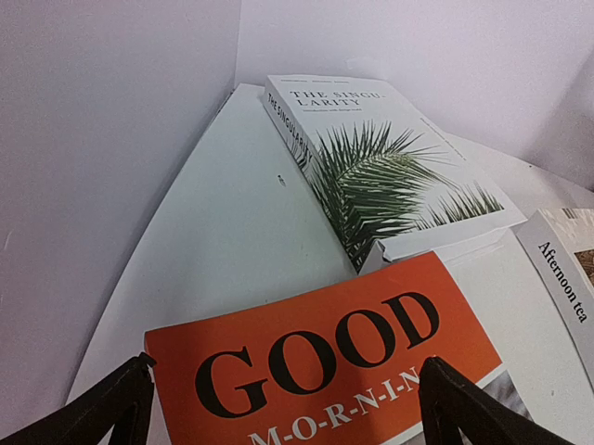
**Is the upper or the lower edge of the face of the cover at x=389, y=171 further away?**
The upper edge.

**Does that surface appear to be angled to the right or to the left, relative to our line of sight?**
To the right.

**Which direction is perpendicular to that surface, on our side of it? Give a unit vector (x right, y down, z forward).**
x=0.14, y=-0.66, z=-0.73

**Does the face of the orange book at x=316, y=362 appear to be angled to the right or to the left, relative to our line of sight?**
To the right.

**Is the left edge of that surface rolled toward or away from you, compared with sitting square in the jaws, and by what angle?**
Toward me by 7°.

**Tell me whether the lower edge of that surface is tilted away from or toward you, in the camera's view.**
Toward me.

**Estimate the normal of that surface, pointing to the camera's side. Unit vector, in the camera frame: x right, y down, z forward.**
x=0.14, y=-0.65, z=-0.74

